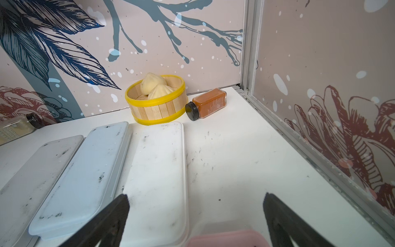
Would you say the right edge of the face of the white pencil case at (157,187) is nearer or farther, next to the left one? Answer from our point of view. Nearer
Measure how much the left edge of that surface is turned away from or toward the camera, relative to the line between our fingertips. Away by 5 degrees
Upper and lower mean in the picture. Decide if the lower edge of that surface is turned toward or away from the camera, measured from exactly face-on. Toward
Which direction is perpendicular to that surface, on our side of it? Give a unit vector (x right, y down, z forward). [-0.07, -0.77, -0.63]
